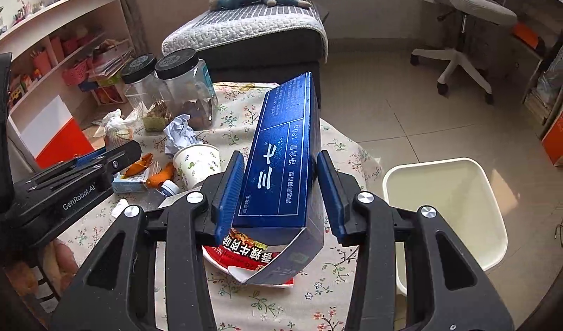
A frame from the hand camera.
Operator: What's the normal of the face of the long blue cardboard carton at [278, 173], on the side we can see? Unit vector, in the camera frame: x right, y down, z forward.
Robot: (-0.37, -0.57, -0.73)
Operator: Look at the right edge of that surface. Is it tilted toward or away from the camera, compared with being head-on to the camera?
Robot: Toward the camera.
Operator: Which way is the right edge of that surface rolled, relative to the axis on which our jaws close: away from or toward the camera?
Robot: Toward the camera.
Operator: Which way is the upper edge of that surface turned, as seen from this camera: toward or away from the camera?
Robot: Away from the camera.
